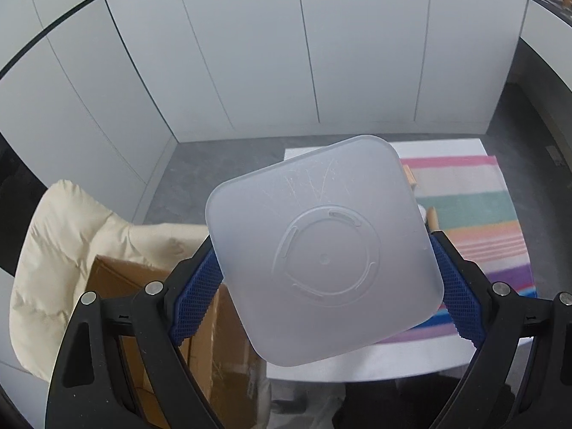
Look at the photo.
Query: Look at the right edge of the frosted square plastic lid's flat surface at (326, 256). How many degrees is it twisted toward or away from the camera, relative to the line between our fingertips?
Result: Toward by 1 degree
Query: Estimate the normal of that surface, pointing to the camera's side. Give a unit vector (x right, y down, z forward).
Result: (-0.15, -0.01, -0.99)
